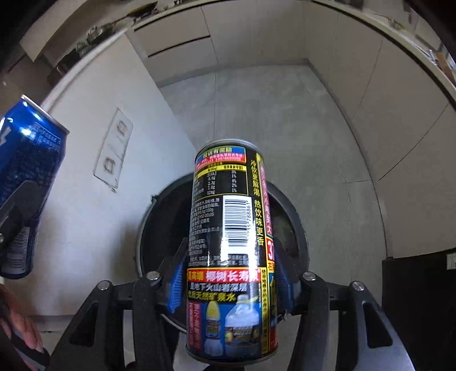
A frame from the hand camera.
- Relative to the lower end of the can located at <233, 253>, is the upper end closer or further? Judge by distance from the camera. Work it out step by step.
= Ends: upper <227, 139>; lower <238, 364>
Axis, lower to upper (right, down, forward): [-0.04, -0.86, 0.51]
Result: further
